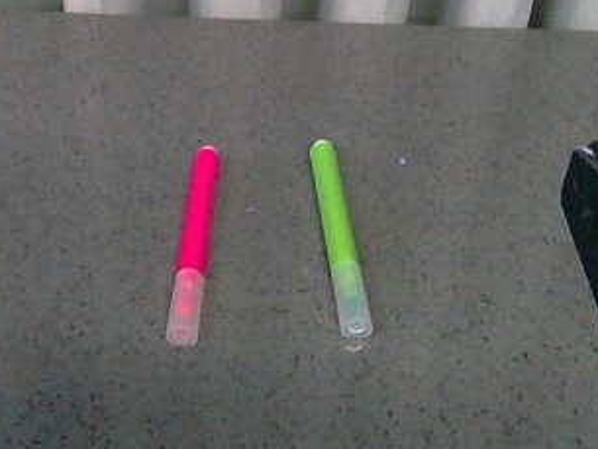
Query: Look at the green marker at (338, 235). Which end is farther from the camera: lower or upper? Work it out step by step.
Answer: Ends: lower (358, 337); upper (319, 140)
Axis, upper to lower (right, down, forward): (0.09, 0.72, -0.69)
Result: Upper
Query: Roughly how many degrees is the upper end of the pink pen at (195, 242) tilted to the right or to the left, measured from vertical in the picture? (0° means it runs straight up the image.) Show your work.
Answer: Ends: upper (208, 145); lower (181, 346)
Result: Right by 8°
